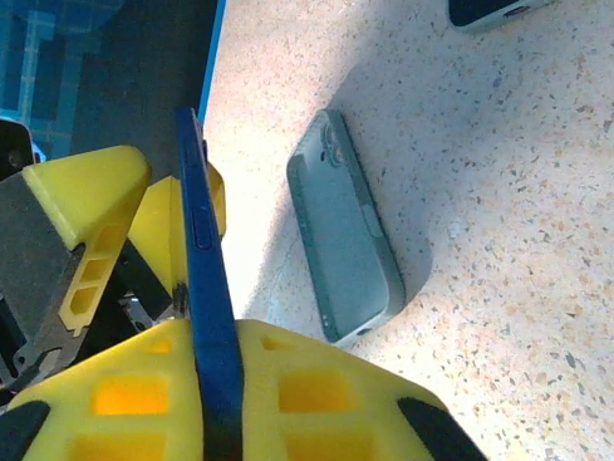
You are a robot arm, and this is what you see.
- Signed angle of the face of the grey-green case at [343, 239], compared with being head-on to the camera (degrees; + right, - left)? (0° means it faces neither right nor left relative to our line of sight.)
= -59
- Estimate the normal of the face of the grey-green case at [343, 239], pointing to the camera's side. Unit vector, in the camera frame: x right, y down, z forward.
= (-0.89, -0.06, -0.45)
